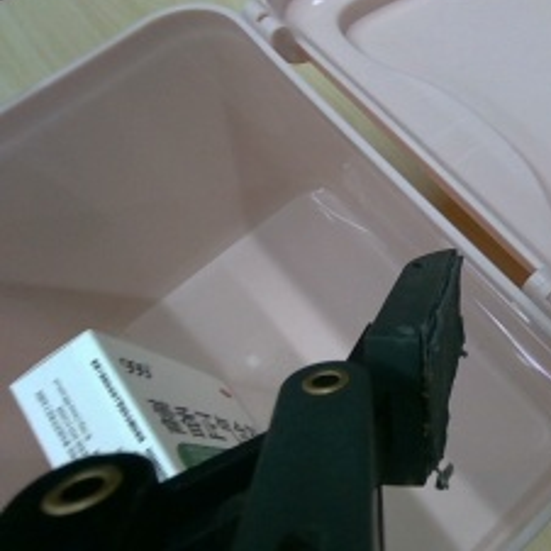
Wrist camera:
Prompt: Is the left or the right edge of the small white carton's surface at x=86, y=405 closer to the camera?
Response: The right edge

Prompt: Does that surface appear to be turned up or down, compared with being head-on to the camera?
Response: Up

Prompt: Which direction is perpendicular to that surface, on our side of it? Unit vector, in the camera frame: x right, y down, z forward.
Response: (-0.41, -0.37, -0.84)

